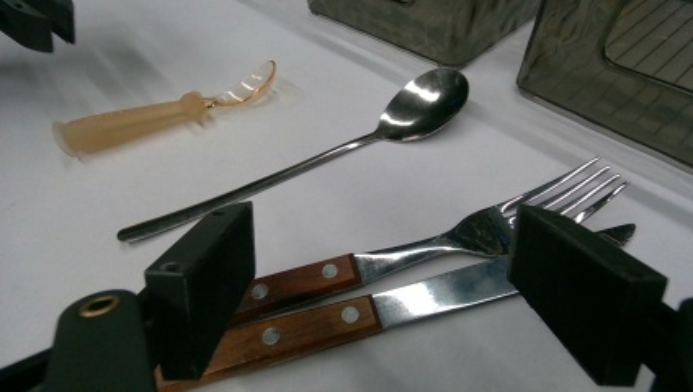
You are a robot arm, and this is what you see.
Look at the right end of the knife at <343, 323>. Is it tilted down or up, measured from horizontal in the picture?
up
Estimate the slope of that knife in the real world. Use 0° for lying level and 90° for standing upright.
5°
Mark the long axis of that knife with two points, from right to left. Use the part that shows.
<511, 273> and <158, 376>
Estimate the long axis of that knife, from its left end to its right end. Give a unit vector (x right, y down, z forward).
(0.96, -0.23, 0.15)
